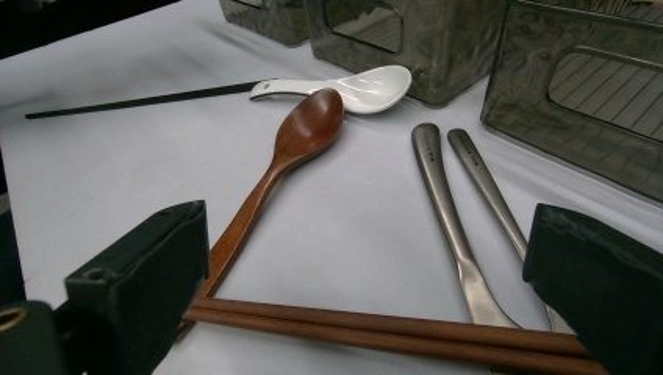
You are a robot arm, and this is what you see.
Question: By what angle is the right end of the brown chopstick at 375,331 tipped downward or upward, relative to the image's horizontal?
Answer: 7° down

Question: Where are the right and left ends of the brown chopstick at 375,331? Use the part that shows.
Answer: 603,359 and 187,306

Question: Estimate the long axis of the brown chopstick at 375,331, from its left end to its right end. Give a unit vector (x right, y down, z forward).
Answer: [0.97, 0.03, -0.23]

